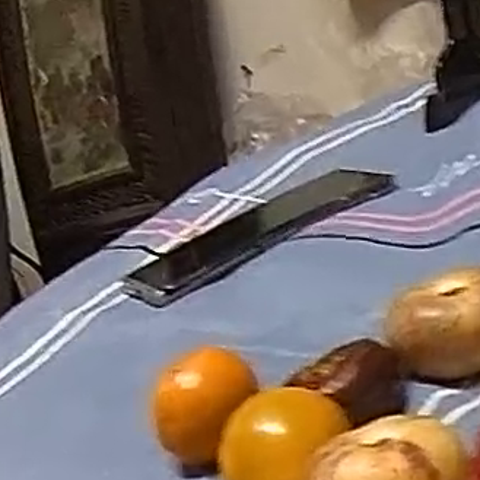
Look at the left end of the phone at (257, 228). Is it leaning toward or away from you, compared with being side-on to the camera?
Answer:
toward
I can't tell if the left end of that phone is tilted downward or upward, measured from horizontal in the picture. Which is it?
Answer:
down
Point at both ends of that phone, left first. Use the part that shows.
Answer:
(131, 297) and (389, 168)
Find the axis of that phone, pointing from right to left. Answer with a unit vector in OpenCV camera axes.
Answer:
[-0.87, 0.39, -0.30]
